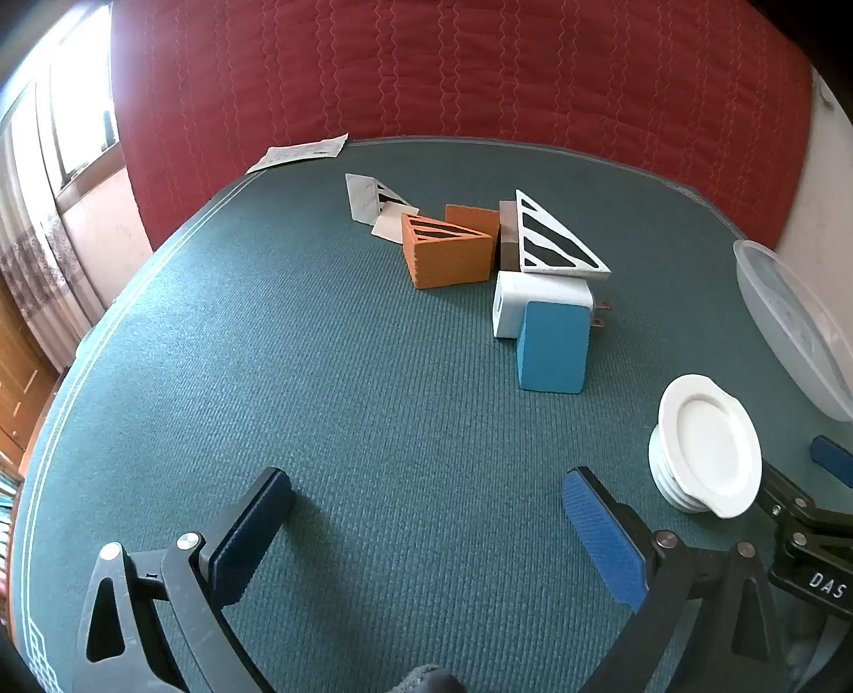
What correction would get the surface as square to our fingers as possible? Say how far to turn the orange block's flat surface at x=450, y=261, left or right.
turn it left by 15 degrees
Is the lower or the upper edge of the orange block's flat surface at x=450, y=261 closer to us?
upper
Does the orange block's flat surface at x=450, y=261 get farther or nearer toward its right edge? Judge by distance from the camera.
farther
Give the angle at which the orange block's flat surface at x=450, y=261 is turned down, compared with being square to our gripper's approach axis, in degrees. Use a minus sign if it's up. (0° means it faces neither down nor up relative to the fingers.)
34
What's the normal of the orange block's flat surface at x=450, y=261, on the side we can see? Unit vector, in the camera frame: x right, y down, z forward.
[0.21, 0.69, -0.69]
